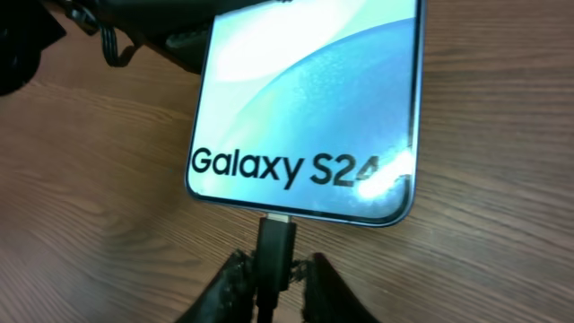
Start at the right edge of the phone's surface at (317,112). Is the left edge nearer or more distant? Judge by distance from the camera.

more distant

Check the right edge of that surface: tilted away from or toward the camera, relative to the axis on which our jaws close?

toward

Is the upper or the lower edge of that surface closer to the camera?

lower

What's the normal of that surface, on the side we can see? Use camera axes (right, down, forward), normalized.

(-0.39, -0.17, -0.90)

